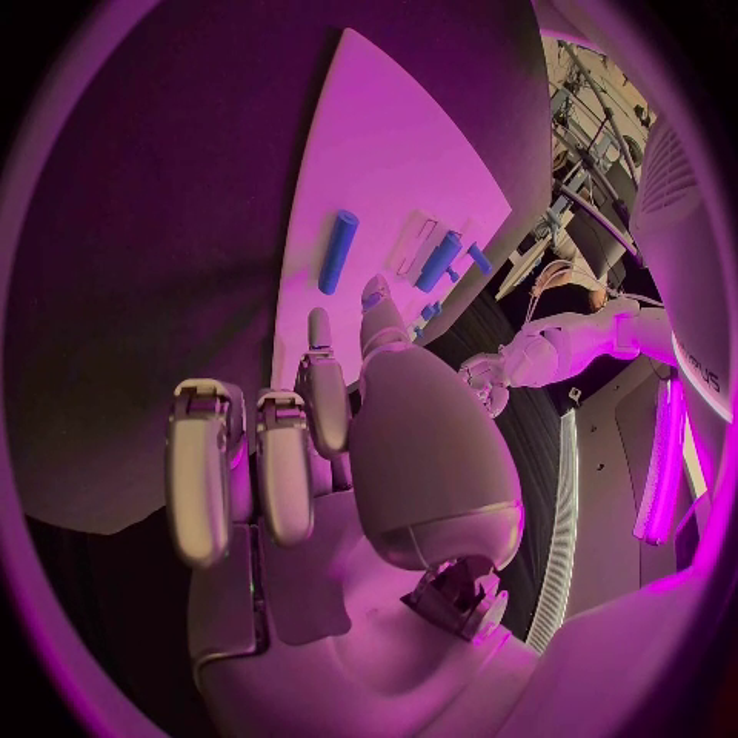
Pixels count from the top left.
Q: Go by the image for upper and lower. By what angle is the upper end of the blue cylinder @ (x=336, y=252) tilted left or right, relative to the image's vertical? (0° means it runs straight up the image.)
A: Right by 17°
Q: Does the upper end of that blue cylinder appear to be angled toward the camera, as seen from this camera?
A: Yes
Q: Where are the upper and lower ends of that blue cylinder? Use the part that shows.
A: (x=349, y=212) and (x=324, y=293)
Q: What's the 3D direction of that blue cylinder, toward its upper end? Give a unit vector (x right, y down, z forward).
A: x=0.41, y=-0.52, z=-0.75
